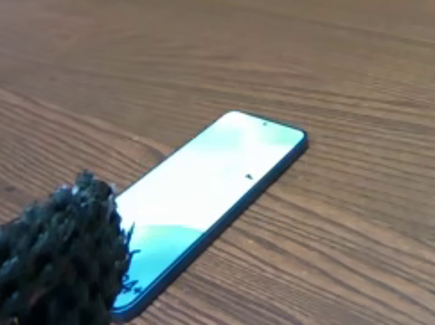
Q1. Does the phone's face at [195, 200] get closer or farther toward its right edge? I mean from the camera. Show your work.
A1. Normal (right, down, forward): [-0.22, -0.78, -0.59]
Result: Closer

